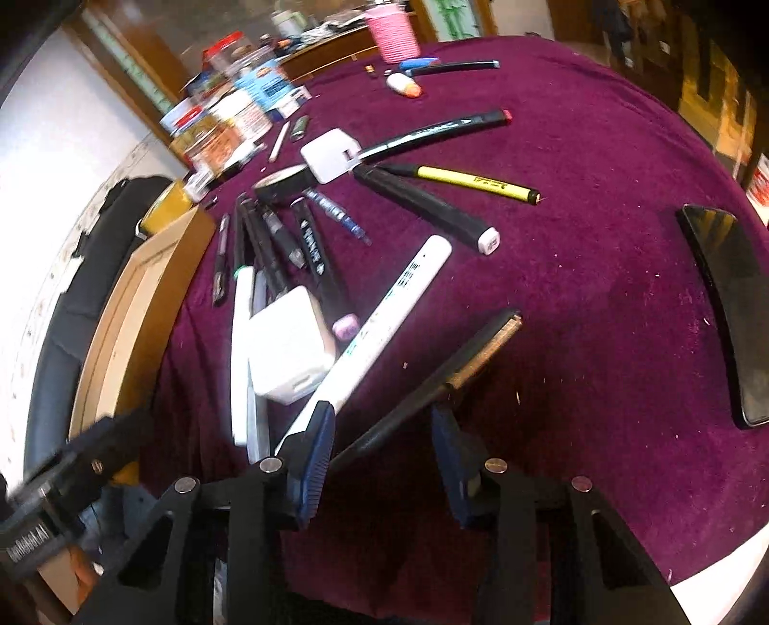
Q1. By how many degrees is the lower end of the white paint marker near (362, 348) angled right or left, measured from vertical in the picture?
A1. 38 deg left

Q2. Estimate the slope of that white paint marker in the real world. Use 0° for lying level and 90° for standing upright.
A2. 0 deg

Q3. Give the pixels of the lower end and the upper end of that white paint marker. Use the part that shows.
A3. (278, 455) and (447, 240)

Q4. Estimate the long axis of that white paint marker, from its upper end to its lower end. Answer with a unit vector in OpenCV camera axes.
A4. [-0.61, 0.76, -0.21]

